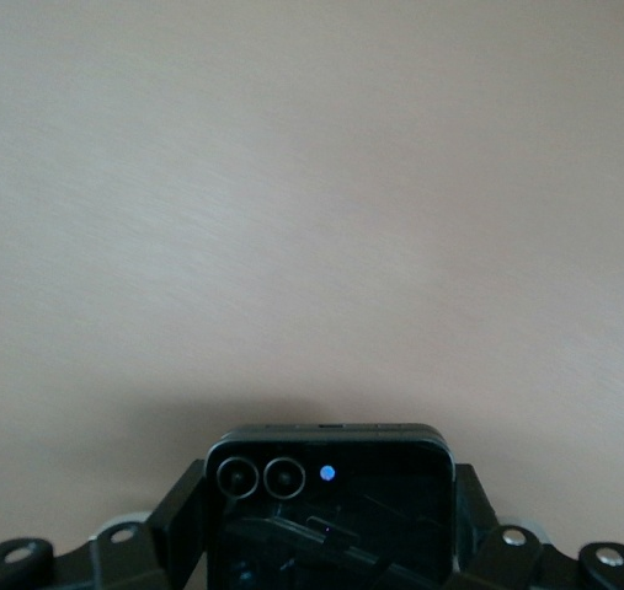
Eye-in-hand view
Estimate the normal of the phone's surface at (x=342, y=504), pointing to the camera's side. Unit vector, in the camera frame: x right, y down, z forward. (-0.08, -0.09, -0.99)
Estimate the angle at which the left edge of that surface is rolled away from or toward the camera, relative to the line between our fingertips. toward by 2°
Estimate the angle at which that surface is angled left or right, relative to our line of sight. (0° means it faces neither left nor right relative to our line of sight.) left by 1°
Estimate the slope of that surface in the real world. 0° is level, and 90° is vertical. 8°
